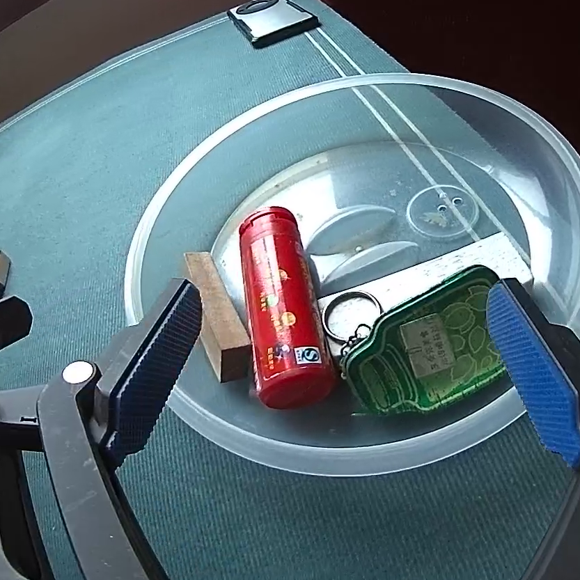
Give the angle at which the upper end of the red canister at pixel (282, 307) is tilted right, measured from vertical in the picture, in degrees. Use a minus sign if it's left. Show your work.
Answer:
Ends: upper (270, 207); lower (298, 406)
Result: -8
